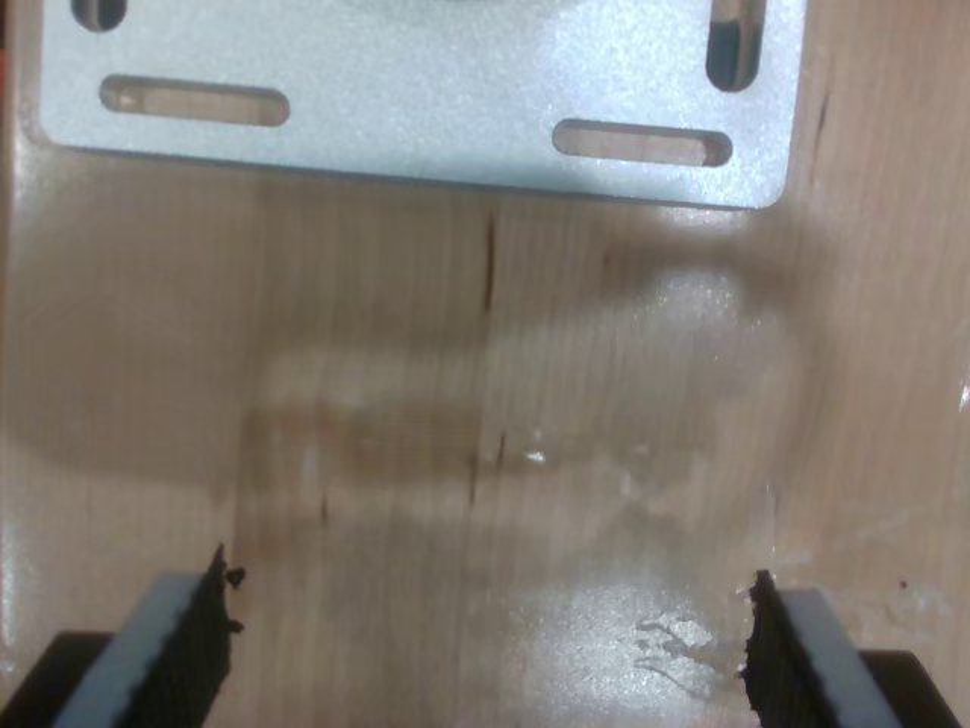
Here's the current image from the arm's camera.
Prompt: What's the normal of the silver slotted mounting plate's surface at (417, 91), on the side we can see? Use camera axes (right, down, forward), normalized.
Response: (0.04, 0.19, -0.98)

